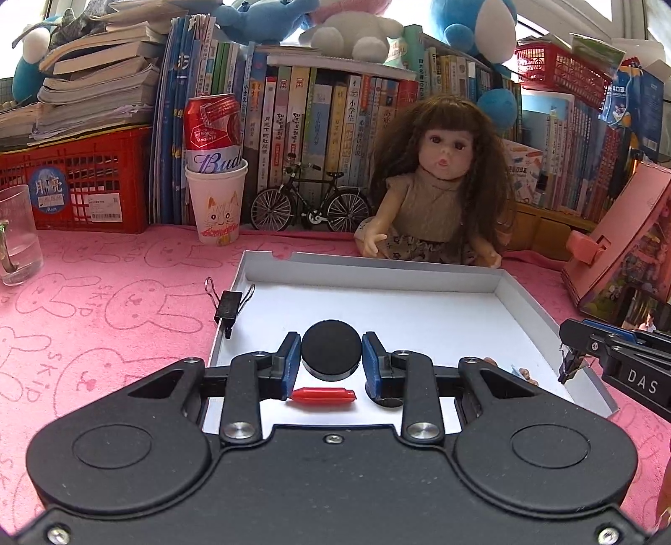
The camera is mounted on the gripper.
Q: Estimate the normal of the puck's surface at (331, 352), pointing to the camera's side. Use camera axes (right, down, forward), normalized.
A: [-0.06, -0.48, -0.87]
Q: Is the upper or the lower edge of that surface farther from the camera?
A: The upper edge.
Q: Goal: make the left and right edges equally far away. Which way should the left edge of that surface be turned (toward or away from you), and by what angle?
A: Turn it 4 degrees toward me.
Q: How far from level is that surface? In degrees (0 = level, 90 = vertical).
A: 33 degrees.
